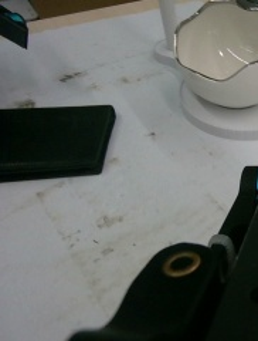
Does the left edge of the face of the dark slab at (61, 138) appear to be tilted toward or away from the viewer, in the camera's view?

Away.

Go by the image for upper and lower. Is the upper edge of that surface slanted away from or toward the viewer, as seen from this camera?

Away.

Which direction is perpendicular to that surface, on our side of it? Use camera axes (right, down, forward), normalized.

(-0.25, -0.64, -0.73)

